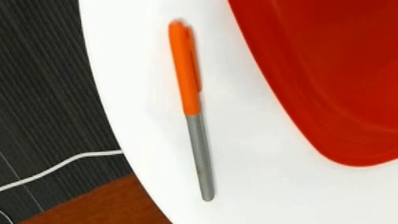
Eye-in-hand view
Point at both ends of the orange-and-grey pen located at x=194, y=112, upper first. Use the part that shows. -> x=177, y=19 and x=209, y=200
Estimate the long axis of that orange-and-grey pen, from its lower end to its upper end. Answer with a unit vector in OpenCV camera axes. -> (-0.15, -0.88, -0.44)
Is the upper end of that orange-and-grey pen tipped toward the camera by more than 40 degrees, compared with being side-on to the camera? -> nope
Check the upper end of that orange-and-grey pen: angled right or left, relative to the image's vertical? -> left
